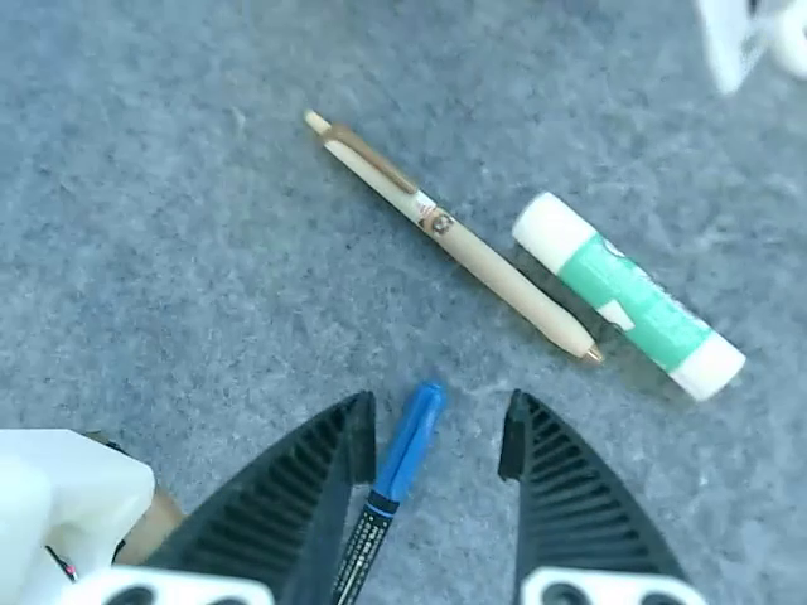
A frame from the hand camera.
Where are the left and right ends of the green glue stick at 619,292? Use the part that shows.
525,209 and 724,385

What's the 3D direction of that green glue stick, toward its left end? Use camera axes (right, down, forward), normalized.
[-0.66, -0.69, 0.30]

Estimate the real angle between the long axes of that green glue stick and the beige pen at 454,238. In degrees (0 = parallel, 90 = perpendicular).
6 deg

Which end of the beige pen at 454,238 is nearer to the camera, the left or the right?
right

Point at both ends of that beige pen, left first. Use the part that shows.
306,112 and 600,361

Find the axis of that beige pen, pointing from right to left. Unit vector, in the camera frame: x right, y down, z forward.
[-0.72, -0.65, 0.23]

